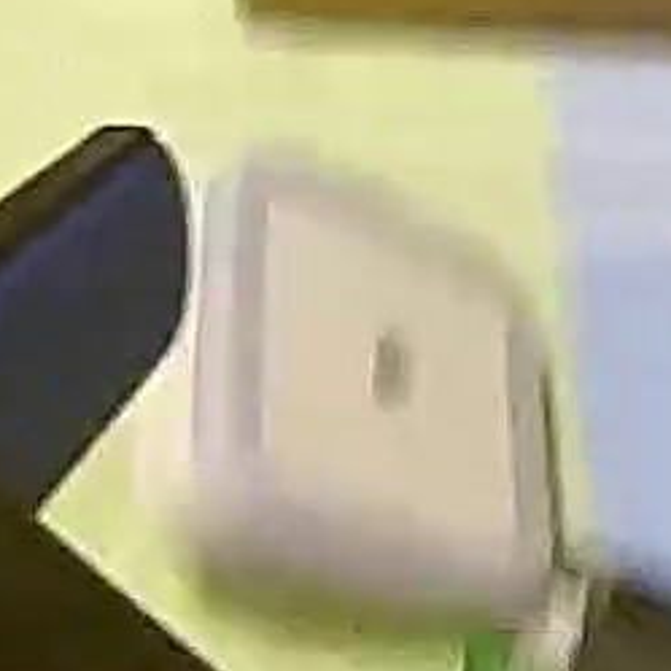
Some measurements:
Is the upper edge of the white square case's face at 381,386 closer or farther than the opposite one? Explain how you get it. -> Normal (right, down, forward): [0.63, -0.37, -0.68]
Result: Farther
